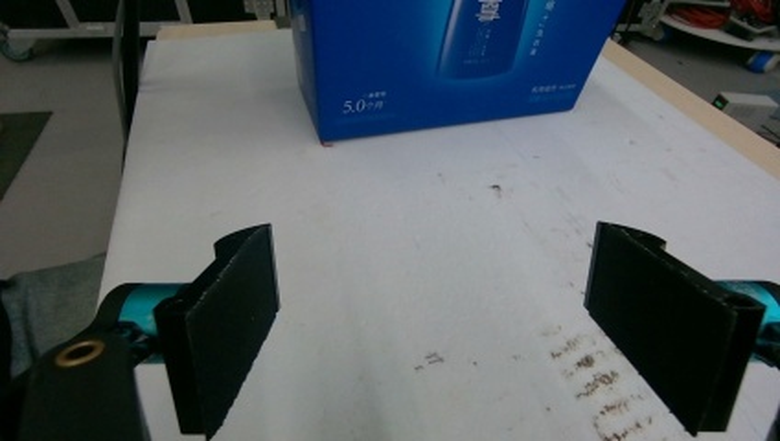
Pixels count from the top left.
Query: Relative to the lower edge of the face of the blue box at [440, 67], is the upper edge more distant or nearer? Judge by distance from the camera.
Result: Nearer.
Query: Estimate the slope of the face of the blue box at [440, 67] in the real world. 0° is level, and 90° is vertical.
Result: 89 deg.
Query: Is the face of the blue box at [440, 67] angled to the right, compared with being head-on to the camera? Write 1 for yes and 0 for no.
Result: 1
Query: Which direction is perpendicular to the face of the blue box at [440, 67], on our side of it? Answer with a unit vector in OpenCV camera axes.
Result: (0.32, 0.72, -0.61)
